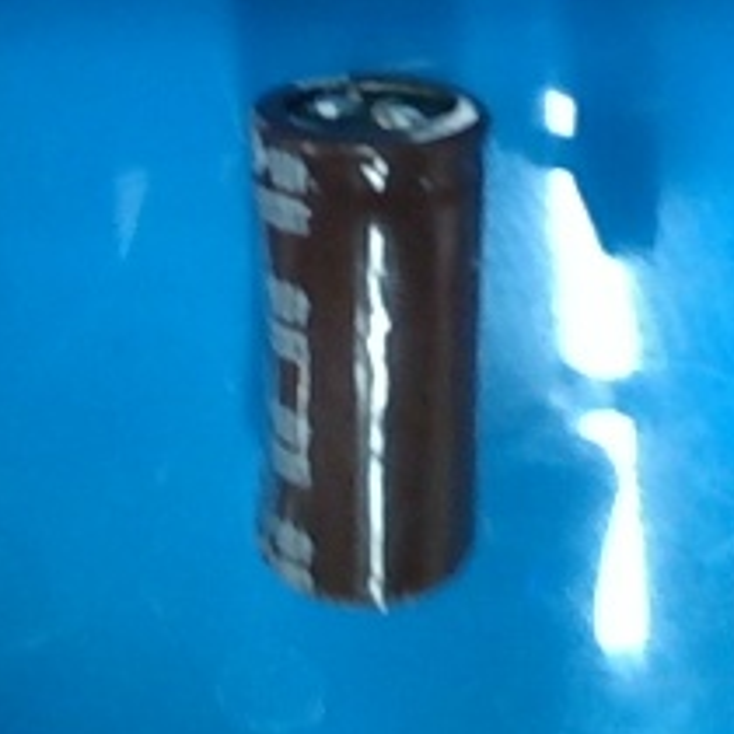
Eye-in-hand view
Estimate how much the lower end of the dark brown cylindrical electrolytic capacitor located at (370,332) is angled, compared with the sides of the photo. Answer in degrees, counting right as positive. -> 0
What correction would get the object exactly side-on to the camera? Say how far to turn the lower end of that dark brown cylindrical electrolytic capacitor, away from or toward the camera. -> turn it 27° toward the camera
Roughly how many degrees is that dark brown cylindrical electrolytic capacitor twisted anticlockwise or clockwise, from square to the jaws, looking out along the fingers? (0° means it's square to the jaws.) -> 2° clockwise
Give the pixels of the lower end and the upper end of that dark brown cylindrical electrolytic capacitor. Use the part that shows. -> (370,606) and (370,78)
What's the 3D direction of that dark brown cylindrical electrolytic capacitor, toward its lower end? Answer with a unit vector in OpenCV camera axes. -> (0.01, 0.89, 0.45)
